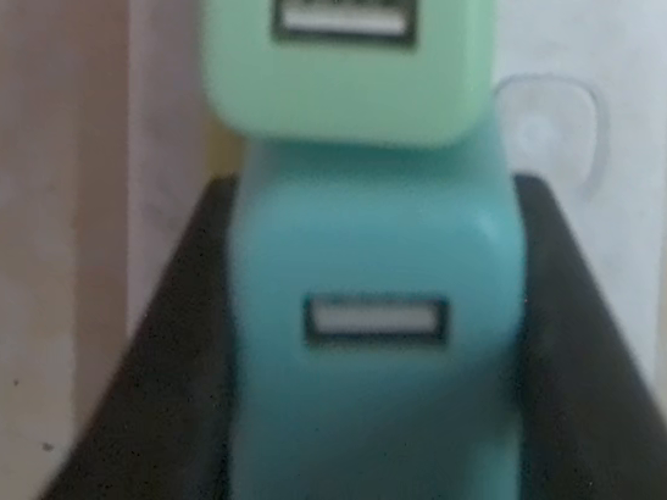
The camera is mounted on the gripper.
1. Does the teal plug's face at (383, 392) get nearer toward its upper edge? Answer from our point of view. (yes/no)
Yes.
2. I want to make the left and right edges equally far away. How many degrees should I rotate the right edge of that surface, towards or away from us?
0°.
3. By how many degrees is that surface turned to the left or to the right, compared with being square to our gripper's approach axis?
1° left.
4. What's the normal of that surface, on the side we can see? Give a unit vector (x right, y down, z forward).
(-0.05, 0.60, -0.80)
